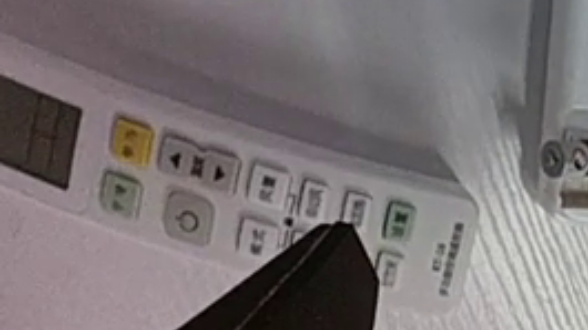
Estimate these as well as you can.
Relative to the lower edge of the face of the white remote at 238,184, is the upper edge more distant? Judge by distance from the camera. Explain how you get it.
Normal (right, down, forward): x=-0.04, y=0.18, z=-0.98
Result: Nope.
